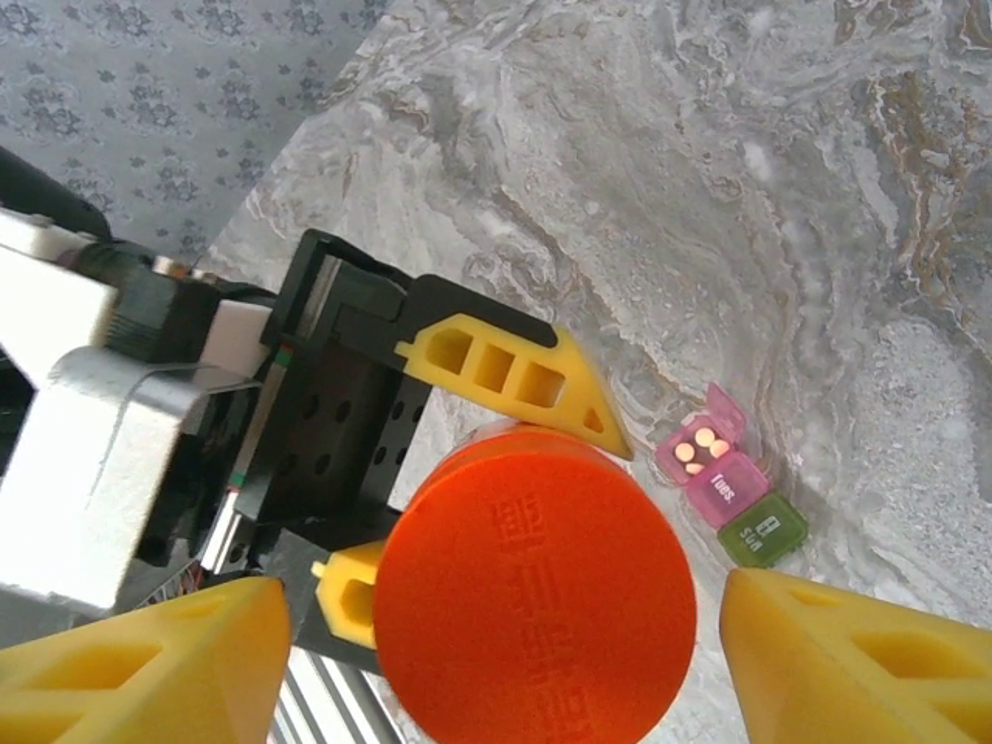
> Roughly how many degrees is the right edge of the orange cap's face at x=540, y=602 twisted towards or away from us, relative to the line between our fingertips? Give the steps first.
Normal (right, down, forward): x=-0.02, y=-0.05, z=-1.00
Line between the fingertips: x=1.00, y=-0.02, z=-0.01
Result: 0 deg
